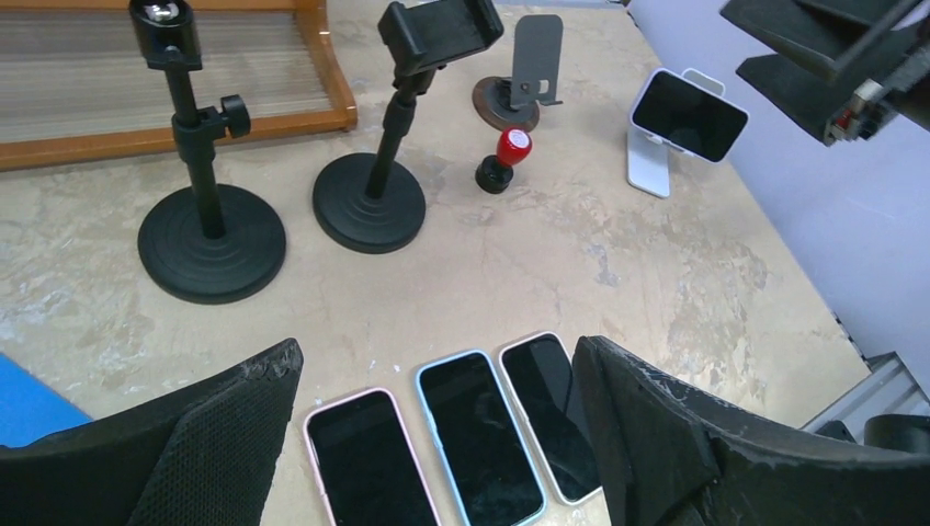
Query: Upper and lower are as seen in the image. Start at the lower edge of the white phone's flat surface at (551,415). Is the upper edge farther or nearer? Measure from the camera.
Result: Farther.
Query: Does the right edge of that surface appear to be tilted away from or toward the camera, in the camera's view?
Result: Away.
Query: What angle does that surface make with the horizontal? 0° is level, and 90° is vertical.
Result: 0 degrees.
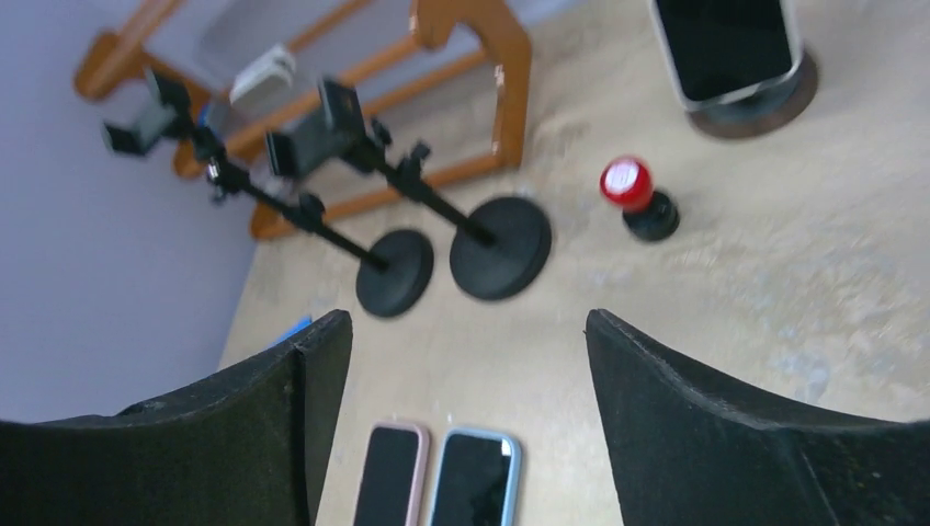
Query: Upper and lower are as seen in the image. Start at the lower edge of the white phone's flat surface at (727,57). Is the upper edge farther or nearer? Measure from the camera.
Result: Nearer.
